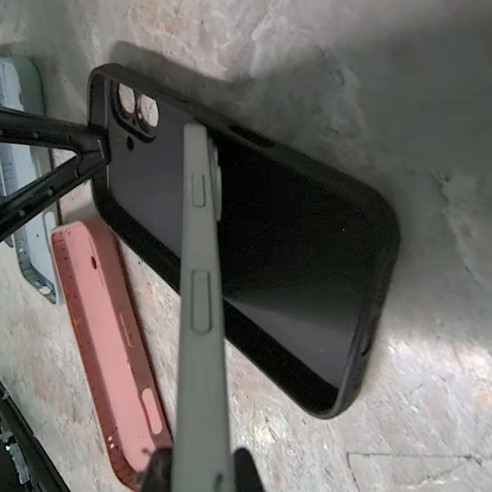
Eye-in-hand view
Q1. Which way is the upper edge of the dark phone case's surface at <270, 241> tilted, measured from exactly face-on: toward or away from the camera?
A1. Toward the camera

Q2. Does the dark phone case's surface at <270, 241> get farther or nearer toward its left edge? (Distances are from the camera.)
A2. Farther

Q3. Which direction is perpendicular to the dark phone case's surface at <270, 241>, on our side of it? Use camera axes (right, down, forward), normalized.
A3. x=-0.74, y=0.29, z=-0.61

